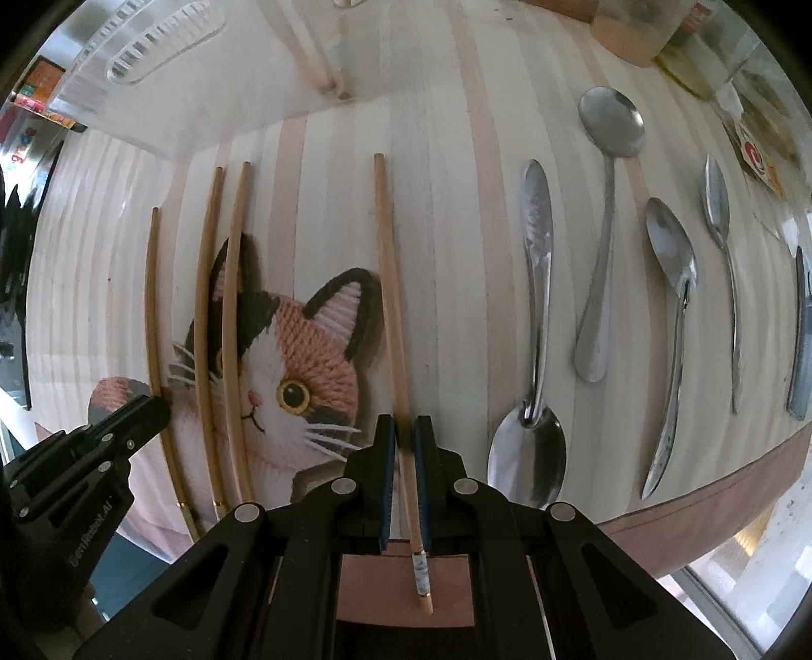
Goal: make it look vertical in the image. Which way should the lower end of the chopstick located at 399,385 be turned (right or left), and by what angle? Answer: turn it left by 6 deg
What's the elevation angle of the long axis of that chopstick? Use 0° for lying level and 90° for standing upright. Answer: 1 deg
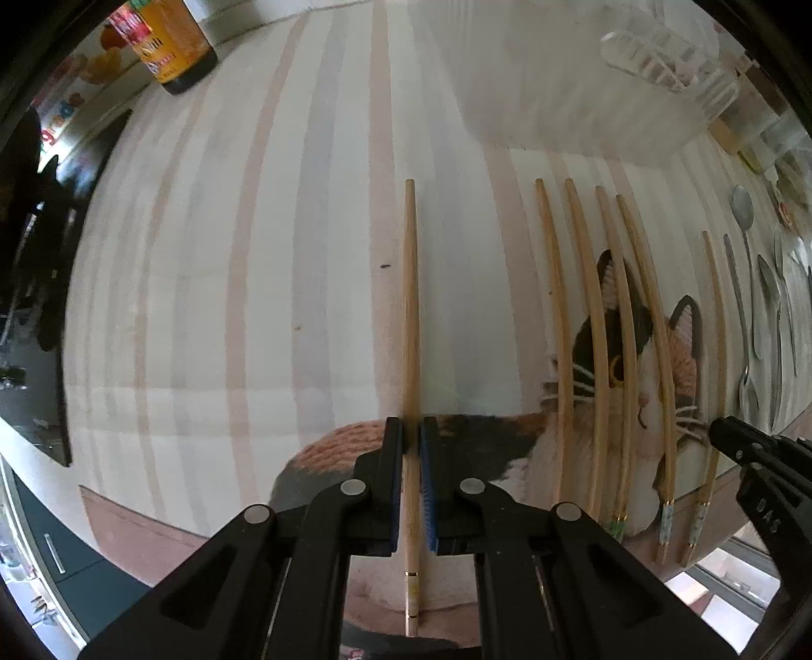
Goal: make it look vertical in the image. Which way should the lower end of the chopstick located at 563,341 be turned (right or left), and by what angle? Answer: turn it left by 4 deg
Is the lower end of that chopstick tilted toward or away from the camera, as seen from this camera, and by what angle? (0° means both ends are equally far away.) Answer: toward by 6 deg
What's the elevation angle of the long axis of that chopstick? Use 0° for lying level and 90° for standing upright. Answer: 0 deg
